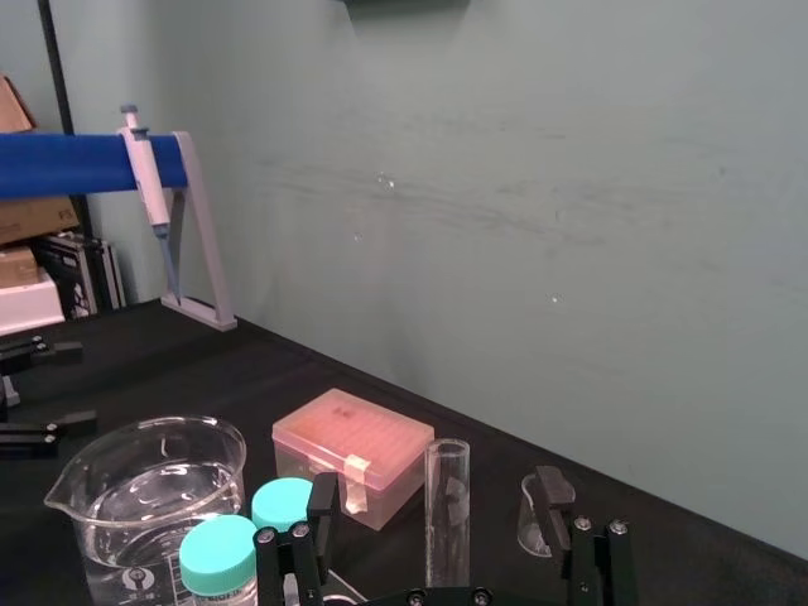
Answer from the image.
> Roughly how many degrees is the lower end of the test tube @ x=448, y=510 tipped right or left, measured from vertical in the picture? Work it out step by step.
Ends: lower x=449, y=587; upper x=447, y=439
Result: 1 degree right
